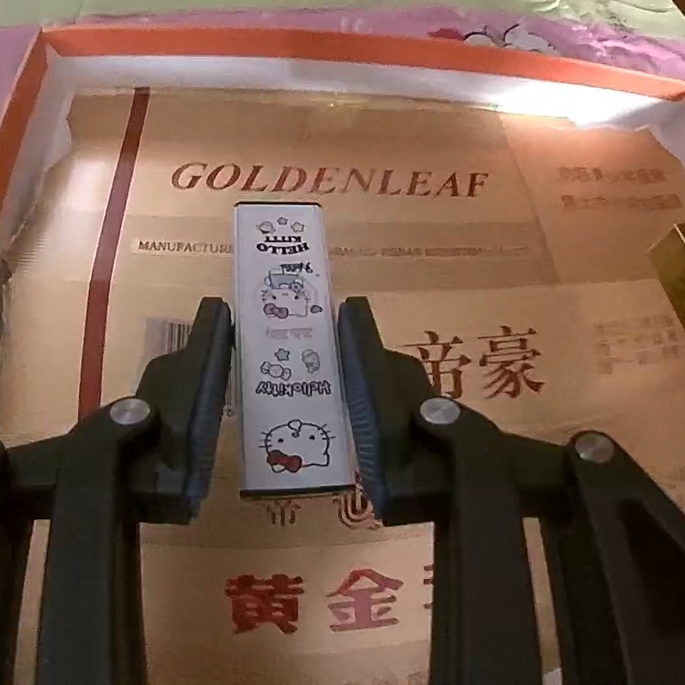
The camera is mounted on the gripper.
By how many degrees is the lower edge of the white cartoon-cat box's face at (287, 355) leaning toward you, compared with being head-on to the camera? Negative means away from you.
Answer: 16
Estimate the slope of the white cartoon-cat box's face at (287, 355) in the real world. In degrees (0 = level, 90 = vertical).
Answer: 1 degree
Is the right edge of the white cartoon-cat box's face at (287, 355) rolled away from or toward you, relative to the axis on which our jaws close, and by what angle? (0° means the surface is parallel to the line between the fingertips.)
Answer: 4 degrees away from me
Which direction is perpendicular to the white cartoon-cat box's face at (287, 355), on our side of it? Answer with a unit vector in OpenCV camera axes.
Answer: (0.17, -0.30, -0.94)
